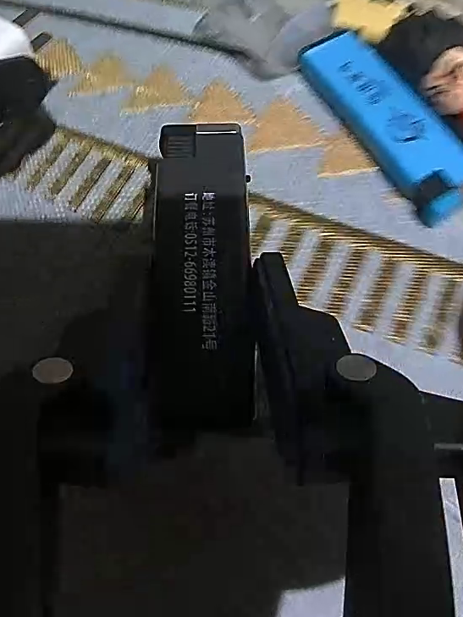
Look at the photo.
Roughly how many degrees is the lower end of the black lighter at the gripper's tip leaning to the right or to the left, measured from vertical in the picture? 0°.
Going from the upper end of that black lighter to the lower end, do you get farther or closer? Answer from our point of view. Closer.
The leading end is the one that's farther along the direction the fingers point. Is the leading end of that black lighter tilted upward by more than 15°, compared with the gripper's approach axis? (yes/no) Yes.
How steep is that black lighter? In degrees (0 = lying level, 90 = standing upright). 2°.
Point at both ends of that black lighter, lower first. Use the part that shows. x=202, y=433 and x=201, y=123
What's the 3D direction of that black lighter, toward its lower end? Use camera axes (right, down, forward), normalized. [0.03, 0.94, -0.33]
